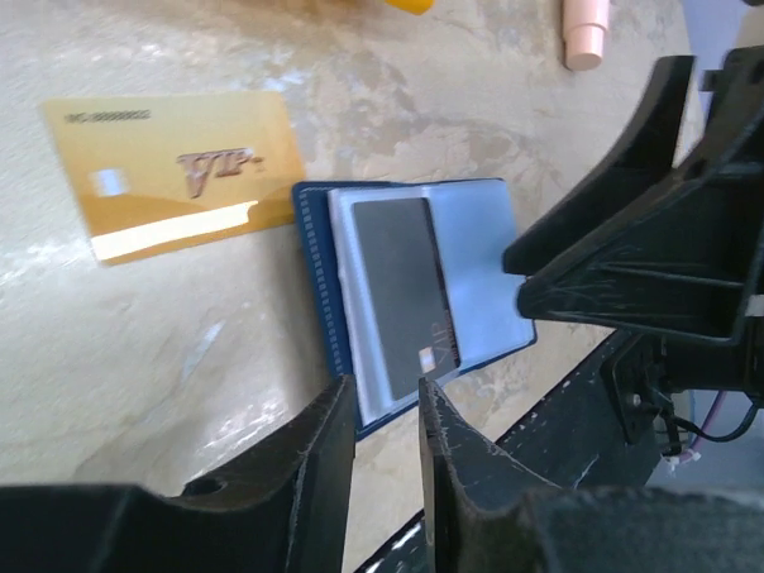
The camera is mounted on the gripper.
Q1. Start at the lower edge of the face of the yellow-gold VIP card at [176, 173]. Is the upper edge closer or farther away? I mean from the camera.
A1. Farther away

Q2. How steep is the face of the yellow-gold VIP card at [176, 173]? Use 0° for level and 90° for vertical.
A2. 1°

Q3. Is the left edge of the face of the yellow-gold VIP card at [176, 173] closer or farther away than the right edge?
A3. Closer

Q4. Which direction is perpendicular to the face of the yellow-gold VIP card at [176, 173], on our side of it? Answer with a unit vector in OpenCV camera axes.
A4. (0.62, -0.09, -0.78)

